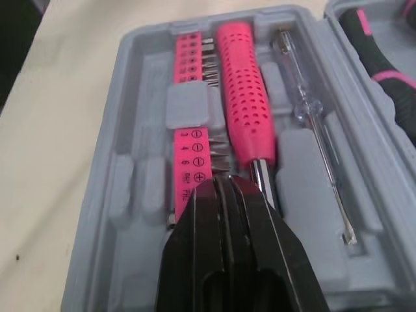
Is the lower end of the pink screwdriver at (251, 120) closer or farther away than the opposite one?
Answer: Closer.
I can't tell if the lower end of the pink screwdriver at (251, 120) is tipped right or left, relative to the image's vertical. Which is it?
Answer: Right.
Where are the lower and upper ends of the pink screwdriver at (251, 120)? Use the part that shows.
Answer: (269, 212) and (230, 22)
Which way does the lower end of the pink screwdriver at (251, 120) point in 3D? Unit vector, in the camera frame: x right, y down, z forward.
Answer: (0.07, 0.86, -0.51)
